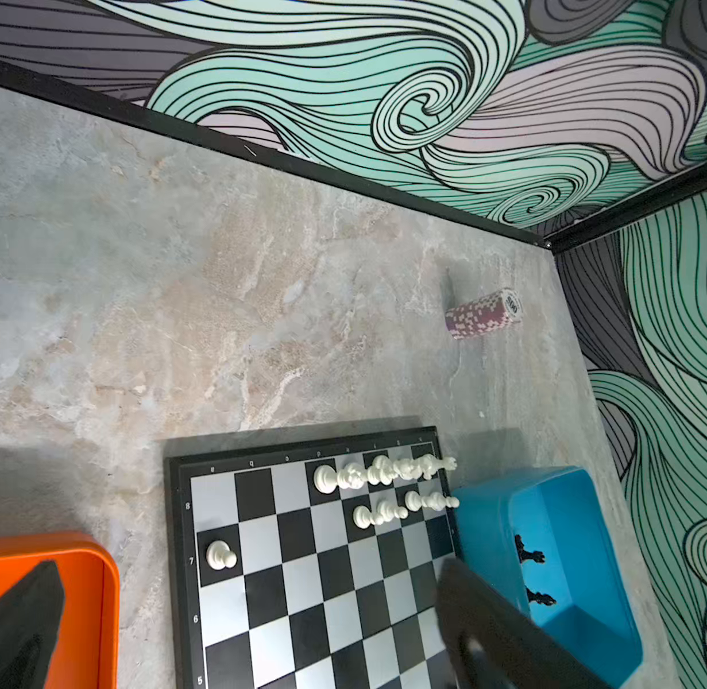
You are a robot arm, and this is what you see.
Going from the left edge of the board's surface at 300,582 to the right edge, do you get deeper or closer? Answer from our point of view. deeper
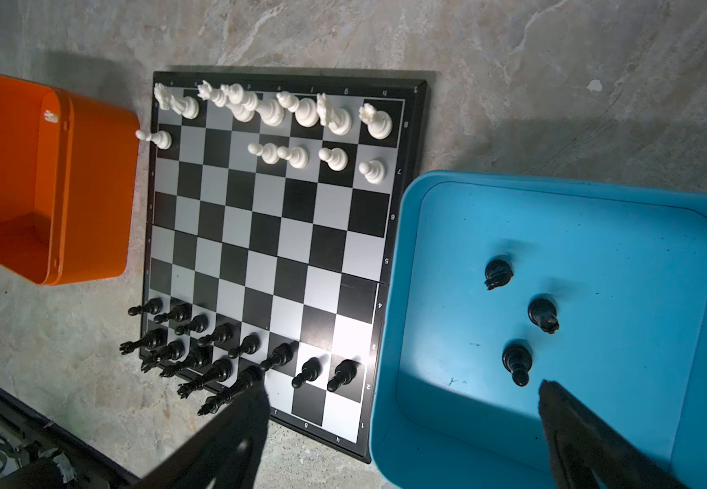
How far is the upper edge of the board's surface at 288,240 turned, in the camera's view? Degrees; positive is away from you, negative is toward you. -4
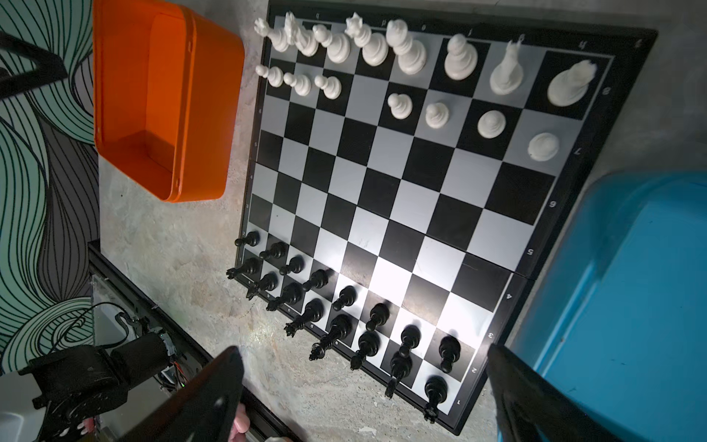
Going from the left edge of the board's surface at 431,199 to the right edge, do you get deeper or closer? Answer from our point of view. closer
